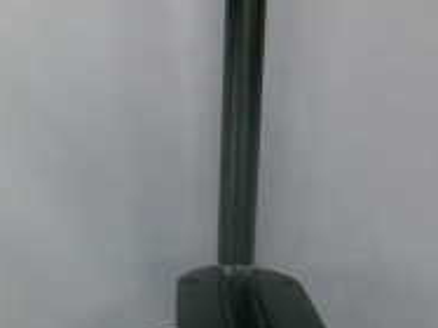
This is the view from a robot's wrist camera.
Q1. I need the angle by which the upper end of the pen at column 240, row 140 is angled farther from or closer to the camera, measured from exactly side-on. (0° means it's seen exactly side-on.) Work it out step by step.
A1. Ends: upper column 244, row 0; lower column 237, row 264
Axis, lower to upper (right, down, forward): [0.01, -1.00, -0.01]
Result: 2° farther

